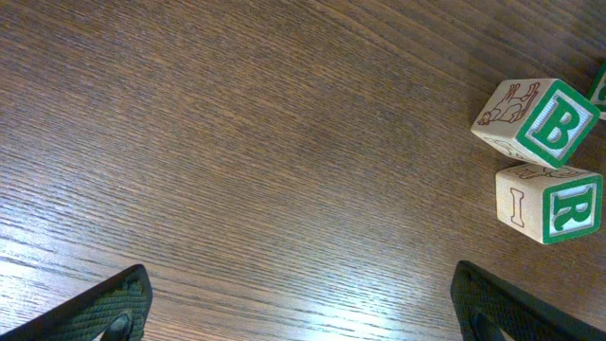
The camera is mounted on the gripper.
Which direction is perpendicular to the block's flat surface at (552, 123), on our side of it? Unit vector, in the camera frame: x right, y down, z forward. (0.09, 0.25, -0.96)
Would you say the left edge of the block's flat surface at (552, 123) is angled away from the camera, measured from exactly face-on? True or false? False
